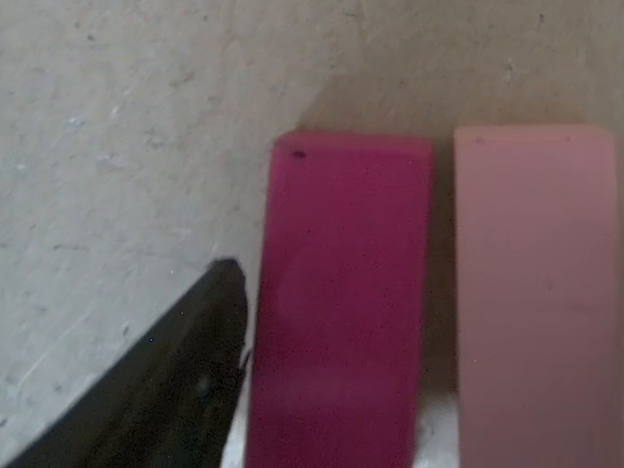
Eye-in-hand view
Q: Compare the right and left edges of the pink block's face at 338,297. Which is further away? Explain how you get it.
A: Normal (right, down, forward): x=-0.18, y=0.29, z=-0.94
Result: Left.
